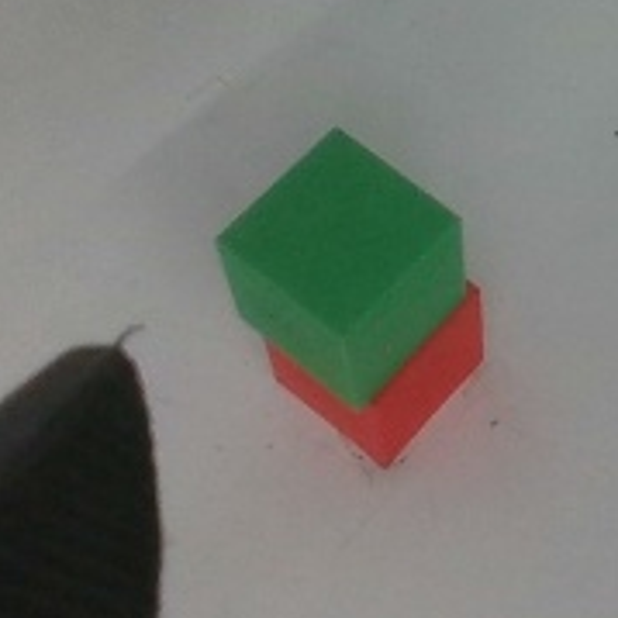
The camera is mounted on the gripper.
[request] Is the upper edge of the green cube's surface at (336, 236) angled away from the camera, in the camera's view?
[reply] Yes
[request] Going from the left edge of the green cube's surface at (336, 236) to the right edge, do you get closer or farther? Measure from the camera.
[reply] Closer
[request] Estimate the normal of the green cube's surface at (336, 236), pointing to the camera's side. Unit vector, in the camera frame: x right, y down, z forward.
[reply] (-0.14, -0.37, -0.92)
